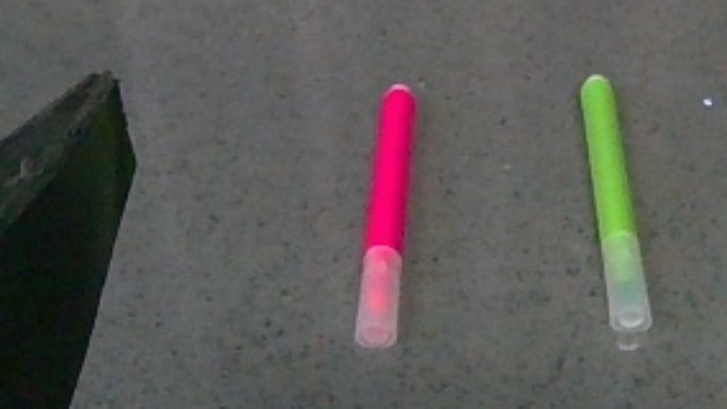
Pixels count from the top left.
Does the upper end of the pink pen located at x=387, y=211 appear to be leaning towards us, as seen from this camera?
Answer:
no
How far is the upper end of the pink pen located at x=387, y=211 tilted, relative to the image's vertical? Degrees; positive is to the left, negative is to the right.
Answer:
-6
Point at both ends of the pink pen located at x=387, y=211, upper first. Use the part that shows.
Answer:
x=401, y=85 and x=373, y=347
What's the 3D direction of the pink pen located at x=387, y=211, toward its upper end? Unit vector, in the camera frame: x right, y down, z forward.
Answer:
[0.09, -0.75, 0.66]
